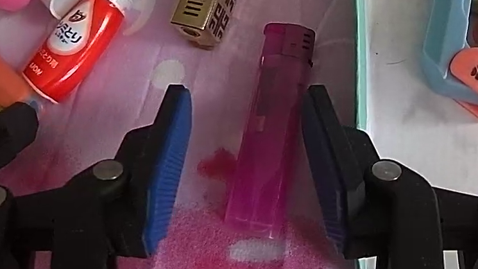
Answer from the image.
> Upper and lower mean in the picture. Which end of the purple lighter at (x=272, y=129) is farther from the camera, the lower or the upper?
the upper end
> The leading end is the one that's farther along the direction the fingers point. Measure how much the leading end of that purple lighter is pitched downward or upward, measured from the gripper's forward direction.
46 degrees upward
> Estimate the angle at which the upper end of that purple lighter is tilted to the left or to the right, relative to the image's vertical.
12 degrees to the right
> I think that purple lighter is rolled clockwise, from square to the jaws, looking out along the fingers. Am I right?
yes
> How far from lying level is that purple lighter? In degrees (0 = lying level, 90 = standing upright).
1 degree
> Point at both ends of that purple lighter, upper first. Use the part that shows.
(x=293, y=24) and (x=247, y=233)
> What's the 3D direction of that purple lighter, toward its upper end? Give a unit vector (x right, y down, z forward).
[0.23, -0.96, 0.15]
